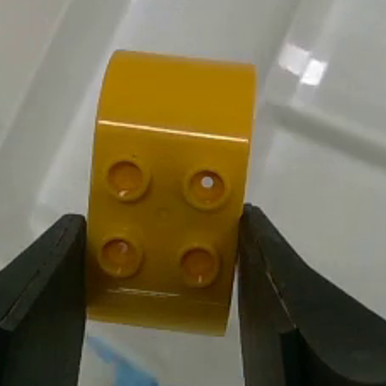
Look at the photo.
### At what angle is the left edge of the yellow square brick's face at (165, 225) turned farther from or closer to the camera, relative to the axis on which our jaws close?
0 degrees

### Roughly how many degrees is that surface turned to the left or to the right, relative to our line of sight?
2 degrees left

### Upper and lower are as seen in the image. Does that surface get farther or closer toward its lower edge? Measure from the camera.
farther

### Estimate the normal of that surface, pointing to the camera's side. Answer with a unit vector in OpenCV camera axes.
x=0.00, y=0.31, z=-0.95

